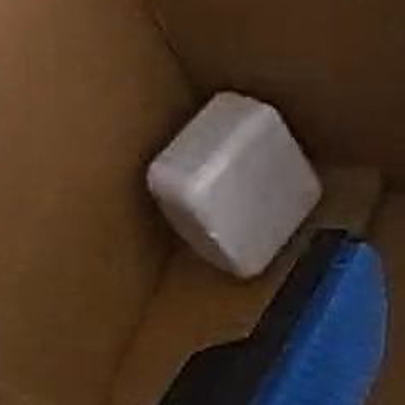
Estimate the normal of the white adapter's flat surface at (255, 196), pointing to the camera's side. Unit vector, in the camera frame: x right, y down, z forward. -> (0.51, 0.38, -0.77)
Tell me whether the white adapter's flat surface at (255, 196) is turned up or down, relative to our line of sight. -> Down
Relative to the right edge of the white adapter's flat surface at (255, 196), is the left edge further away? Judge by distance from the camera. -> No
